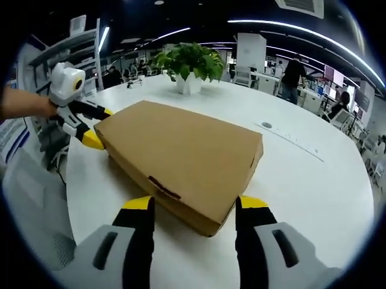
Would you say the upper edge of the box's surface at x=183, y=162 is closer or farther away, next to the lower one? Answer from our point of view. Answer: Farther away.
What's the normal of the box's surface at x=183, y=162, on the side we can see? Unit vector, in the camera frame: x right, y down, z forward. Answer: (-0.04, -0.77, -0.63)
